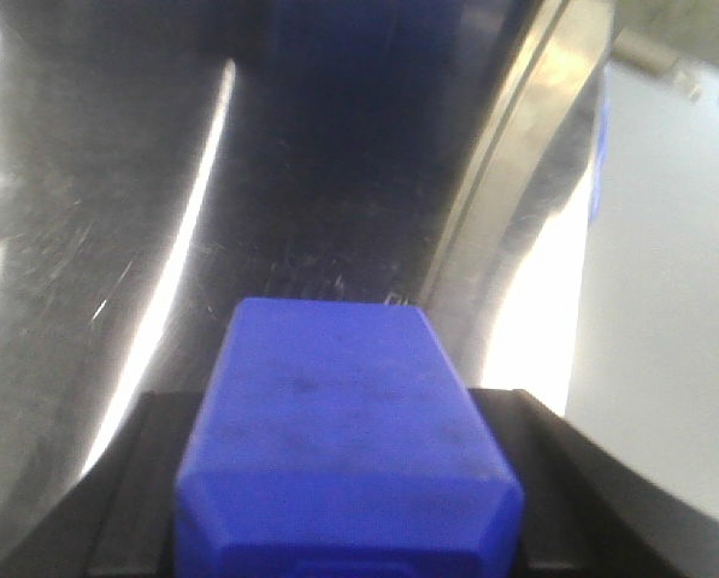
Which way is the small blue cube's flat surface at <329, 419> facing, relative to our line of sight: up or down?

Up.

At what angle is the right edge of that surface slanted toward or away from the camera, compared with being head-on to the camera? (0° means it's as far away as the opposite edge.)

Away by 4 degrees.

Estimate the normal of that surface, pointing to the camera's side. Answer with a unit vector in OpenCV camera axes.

x=0.06, y=-0.91, z=-0.40

